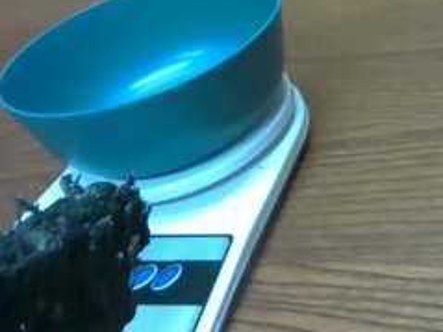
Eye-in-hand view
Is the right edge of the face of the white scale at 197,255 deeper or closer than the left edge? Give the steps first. Normal (right, down, forward): (-0.35, -0.68, -0.65)
Result: Closer
